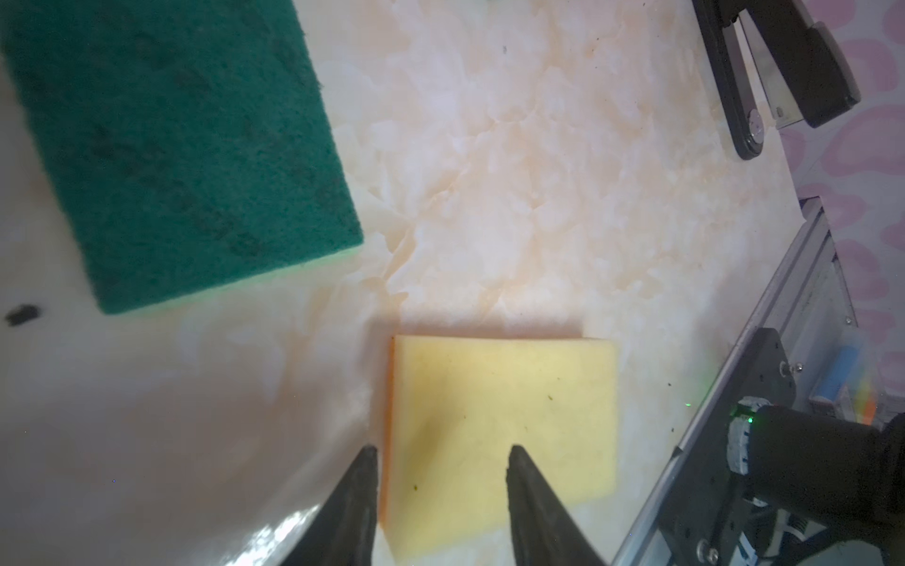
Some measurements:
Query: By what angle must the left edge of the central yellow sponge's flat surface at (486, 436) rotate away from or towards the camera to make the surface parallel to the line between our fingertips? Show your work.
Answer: Normal (right, down, forward): (0.47, -0.02, -0.88)
Line between the fingertips: (1.00, 0.00, 0.05)
Result: Turn it 25 degrees away from the camera.
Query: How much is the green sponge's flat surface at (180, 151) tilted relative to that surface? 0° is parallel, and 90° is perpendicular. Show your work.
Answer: Normal (right, down, forward): (0.47, -0.04, -0.88)
Other normal: (0.47, -0.02, -0.88)
Result: 1 degree.
